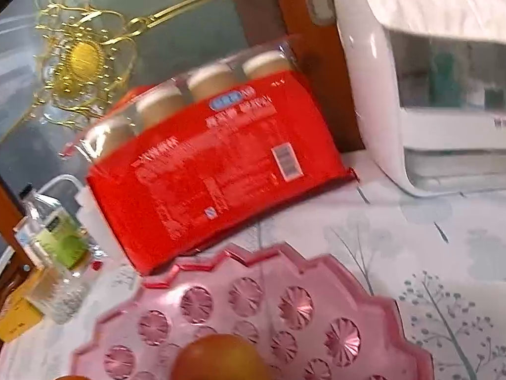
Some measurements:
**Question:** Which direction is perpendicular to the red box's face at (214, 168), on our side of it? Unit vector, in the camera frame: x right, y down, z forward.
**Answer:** [0.13, 0.04, -0.99]

